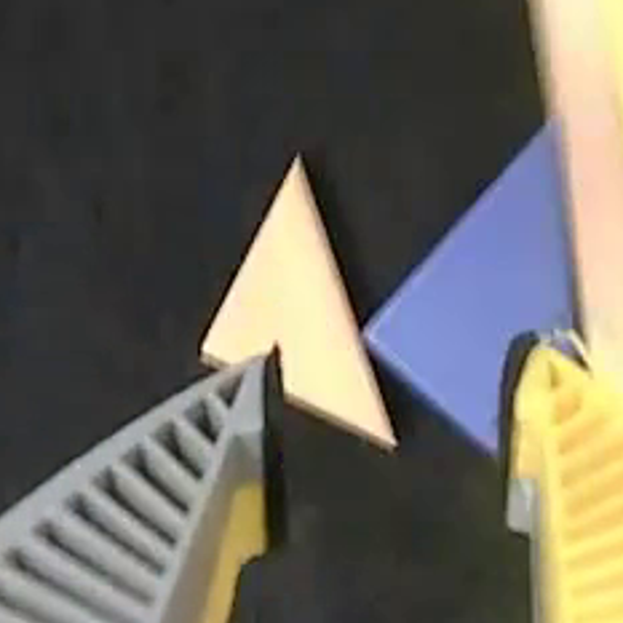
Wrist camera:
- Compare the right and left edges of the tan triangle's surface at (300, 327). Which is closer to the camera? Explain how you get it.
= Normal (right, down, forward): [-0.14, 0.13, -0.98]
Result: right
